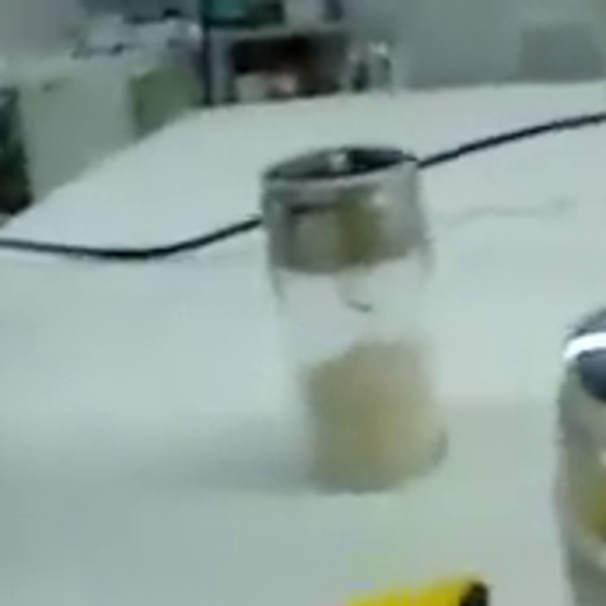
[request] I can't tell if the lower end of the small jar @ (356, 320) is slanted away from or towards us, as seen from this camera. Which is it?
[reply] Away
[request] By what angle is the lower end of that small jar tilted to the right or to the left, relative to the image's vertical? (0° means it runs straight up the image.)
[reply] 6° right
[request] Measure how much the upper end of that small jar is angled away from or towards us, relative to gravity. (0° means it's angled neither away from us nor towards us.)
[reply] 1° away
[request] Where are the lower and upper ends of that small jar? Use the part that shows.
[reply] (382, 489) and (344, 150)
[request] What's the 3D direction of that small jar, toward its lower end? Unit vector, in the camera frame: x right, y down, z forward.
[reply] [0.12, 0.93, 0.35]
